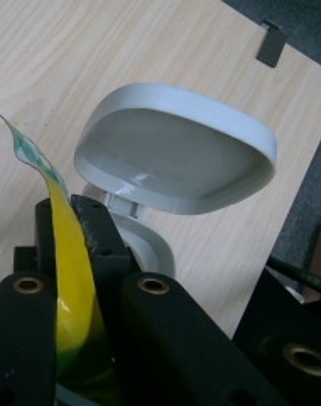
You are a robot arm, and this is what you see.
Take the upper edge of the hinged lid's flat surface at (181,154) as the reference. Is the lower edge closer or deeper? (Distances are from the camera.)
deeper
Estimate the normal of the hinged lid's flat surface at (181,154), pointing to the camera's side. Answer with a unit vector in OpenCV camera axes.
x=-0.21, y=0.89, z=-0.41
